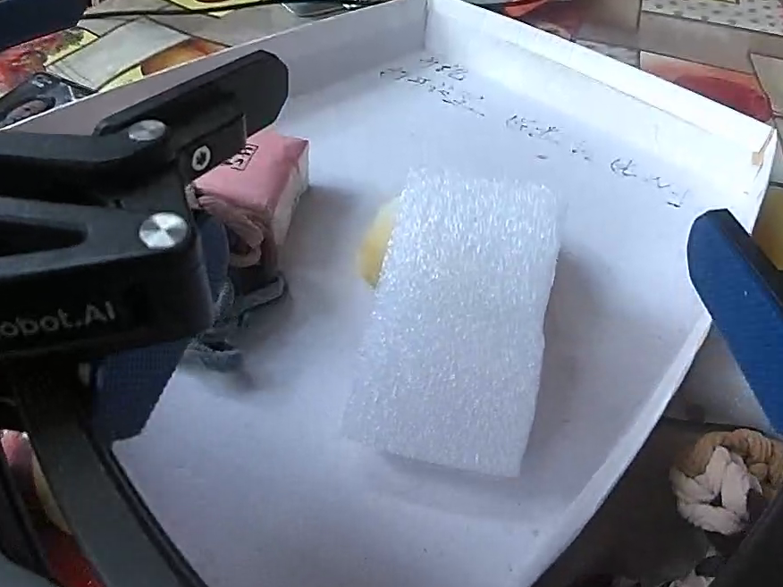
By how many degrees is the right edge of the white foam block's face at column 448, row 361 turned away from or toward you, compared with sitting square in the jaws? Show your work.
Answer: Normal (right, down, forward): [-0.08, -0.12, -0.99]
Line between the fingertips: [0.99, 0.03, -0.11]
Result: 2 degrees away from me
